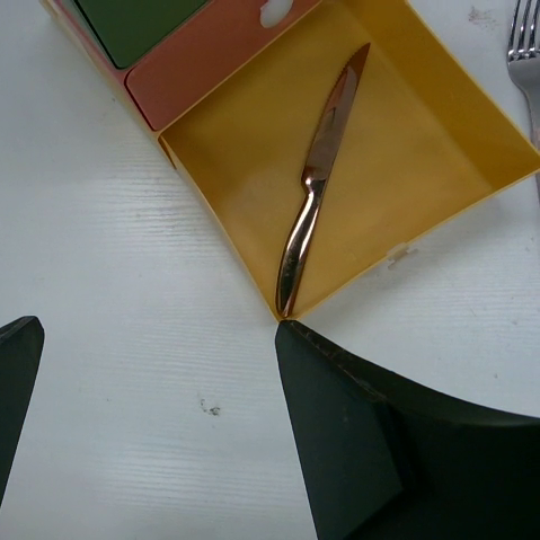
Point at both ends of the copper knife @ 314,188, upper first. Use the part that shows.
354,42 and 279,315
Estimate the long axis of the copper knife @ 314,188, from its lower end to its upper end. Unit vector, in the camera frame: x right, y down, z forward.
[0.26, -0.96, 0.12]
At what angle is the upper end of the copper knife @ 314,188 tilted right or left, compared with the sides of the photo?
Right by 16 deg.
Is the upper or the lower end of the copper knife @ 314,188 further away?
The upper end.
